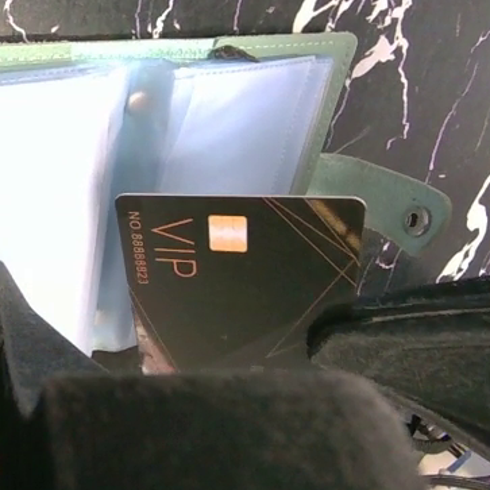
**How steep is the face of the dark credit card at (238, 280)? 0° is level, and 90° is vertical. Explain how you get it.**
Normal (right, down, forward): (-0.02, 0.61, -0.79)
Up: (0.68, 0.50, -0.54)
Result: 44°

